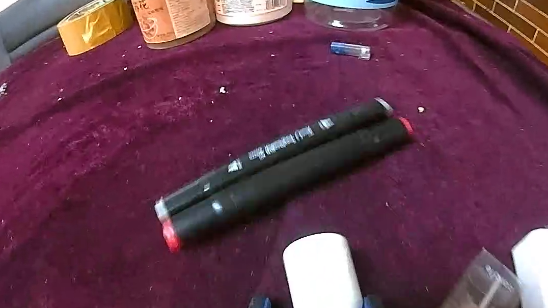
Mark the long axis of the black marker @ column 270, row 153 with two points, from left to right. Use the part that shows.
column 155, row 212 and column 390, row 104

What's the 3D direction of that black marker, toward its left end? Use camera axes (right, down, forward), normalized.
(-0.87, 0.40, -0.29)

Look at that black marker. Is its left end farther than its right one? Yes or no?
No.

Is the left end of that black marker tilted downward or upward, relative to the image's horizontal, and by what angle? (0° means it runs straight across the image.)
25 deg downward.

